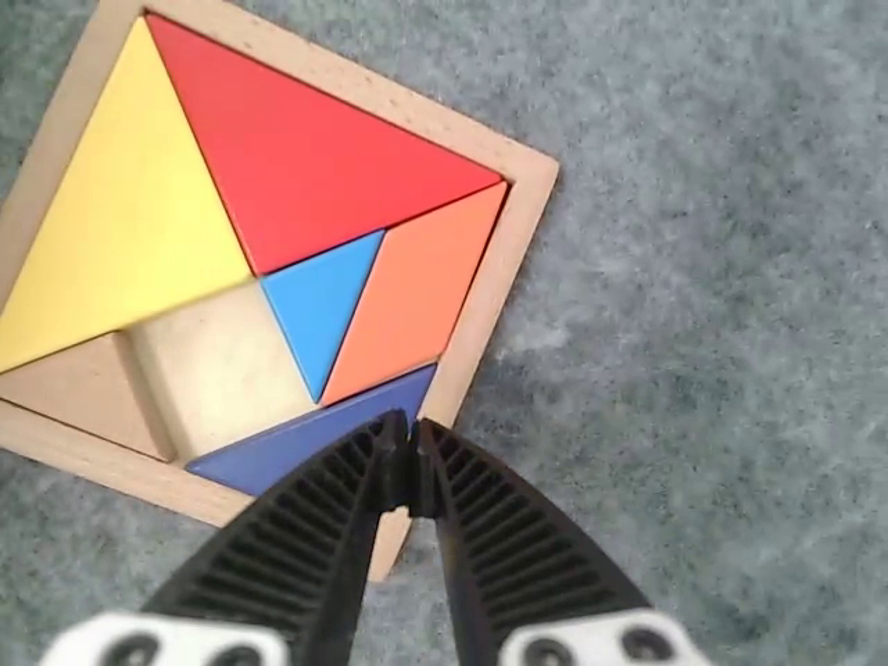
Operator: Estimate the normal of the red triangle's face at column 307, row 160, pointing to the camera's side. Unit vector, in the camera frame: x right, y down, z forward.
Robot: (0.12, -0.01, -0.99)
